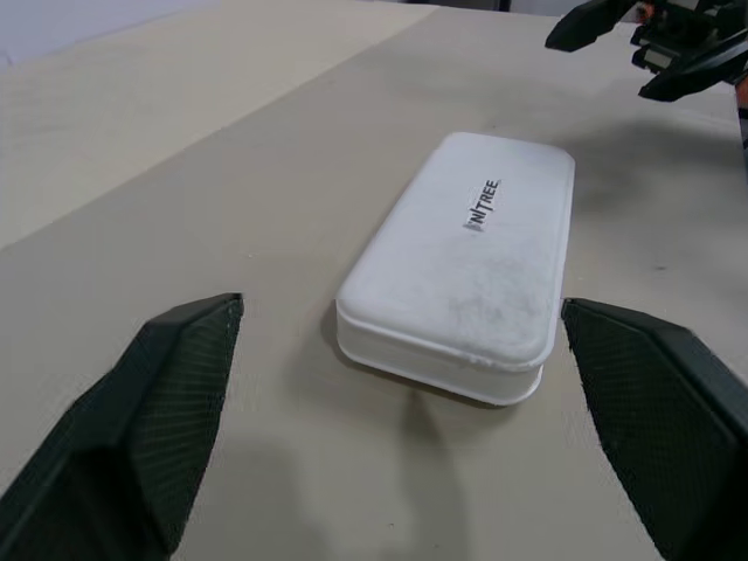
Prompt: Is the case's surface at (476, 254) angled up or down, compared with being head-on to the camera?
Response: Up.

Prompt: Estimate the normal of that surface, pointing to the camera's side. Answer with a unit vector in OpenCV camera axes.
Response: (0.02, -0.78, -0.62)

